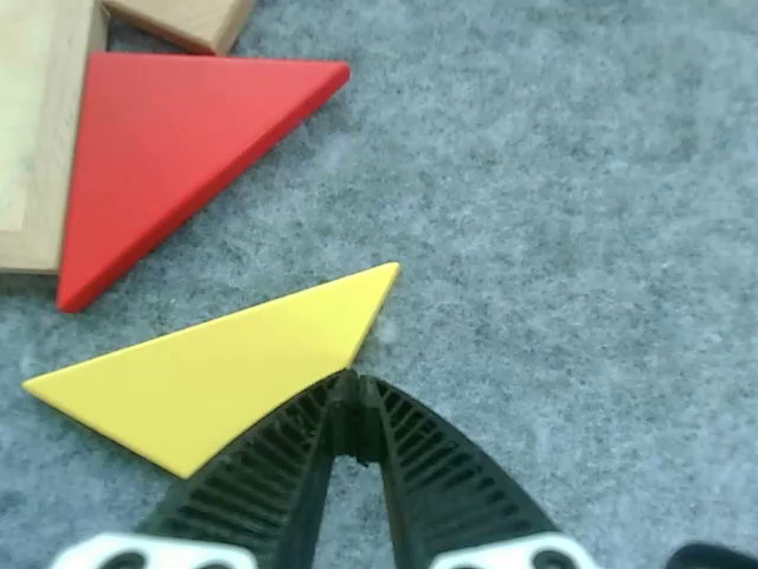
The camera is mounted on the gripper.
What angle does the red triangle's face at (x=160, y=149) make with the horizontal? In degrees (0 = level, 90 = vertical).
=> 1°
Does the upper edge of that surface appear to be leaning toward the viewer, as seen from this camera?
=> nope
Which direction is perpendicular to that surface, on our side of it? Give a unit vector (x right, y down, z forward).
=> [-0.04, -0.13, -0.99]
